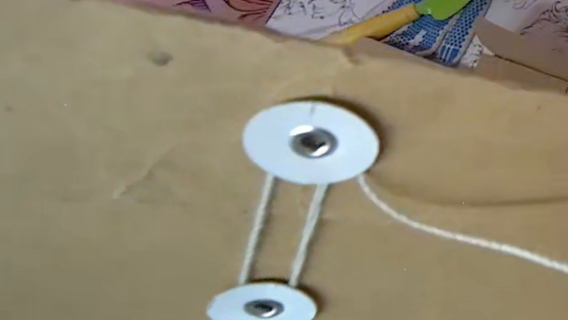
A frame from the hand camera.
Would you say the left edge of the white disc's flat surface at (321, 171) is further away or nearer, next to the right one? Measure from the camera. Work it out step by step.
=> Normal (right, down, forward): x=-0.20, y=0.77, z=-0.61
Result: further away
